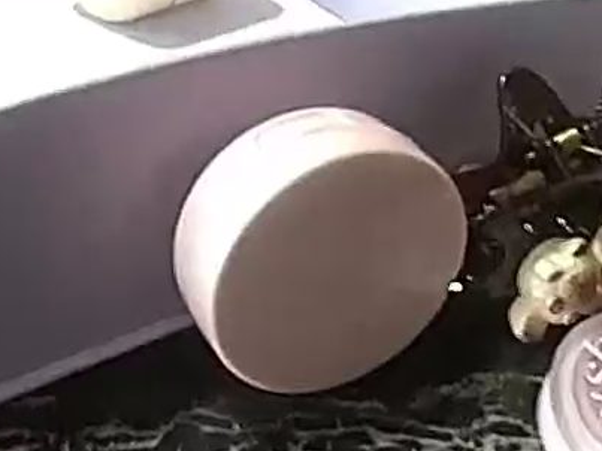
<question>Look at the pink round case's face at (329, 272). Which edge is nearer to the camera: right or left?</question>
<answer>The left edge</answer>
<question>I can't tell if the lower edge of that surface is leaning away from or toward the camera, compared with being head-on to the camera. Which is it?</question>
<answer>Away from the camera</answer>
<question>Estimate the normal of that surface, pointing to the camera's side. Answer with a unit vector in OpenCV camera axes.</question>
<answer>x=0.46, y=0.47, z=-0.76</answer>
